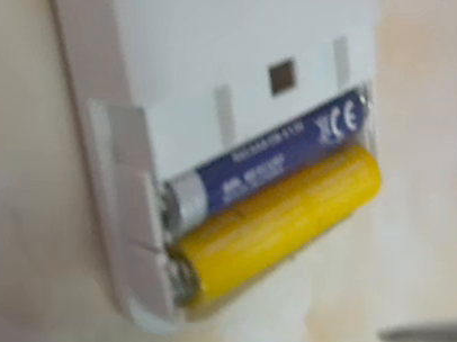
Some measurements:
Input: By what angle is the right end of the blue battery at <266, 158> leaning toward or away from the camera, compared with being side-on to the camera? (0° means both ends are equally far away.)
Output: 37 degrees away.
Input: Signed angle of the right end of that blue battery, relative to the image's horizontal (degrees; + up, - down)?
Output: 27
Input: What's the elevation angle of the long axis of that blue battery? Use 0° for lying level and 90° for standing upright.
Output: 4 degrees.
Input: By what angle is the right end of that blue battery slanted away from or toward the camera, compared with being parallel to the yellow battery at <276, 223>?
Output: 1 degree away.
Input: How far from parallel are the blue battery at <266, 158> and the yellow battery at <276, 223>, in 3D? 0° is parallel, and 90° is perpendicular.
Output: 1 degree.
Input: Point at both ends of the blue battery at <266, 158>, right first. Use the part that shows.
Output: <371, 104> and <159, 214>
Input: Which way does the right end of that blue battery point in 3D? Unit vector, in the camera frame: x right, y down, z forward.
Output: (0.76, -0.36, 0.55)
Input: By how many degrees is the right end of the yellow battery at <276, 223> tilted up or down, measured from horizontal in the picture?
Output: 32 degrees up.
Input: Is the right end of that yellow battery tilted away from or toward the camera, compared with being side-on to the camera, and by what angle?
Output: 34 degrees away.
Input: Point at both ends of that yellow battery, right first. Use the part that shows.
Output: <376, 162> and <173, 287>
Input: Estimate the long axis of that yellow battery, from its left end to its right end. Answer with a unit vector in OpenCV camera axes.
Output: (0.76, -0.37, 0.53)
